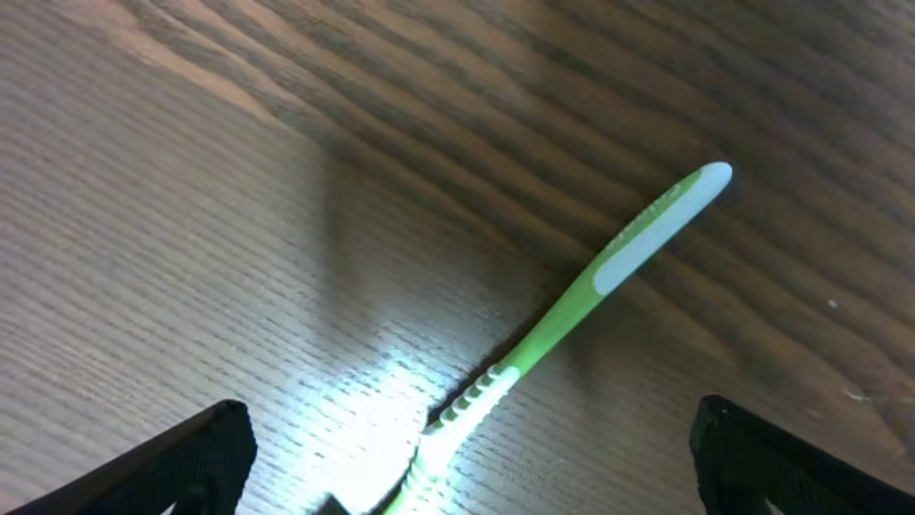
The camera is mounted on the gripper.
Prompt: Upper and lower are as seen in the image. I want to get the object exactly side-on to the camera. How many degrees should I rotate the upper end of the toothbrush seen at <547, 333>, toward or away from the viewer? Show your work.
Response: Ends: upper <718, 157>; lower <377, 505>
Axis, lower to upper (right, down, forward): (0.68, -0.73, -0.11)
Result: Turn it away from the viewer by 7 deg

